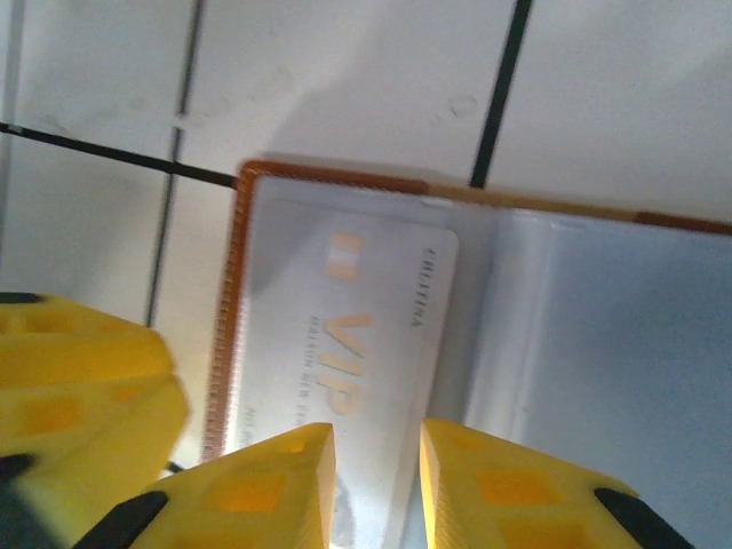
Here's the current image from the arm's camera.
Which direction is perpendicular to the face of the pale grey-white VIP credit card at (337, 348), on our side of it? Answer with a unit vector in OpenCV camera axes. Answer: x=-0.50, y=-0.01, z=-0.86
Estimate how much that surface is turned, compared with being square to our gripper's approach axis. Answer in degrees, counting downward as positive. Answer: -27
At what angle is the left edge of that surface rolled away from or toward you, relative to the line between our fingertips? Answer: Away by 29°
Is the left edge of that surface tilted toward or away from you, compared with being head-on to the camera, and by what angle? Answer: Away by 34°
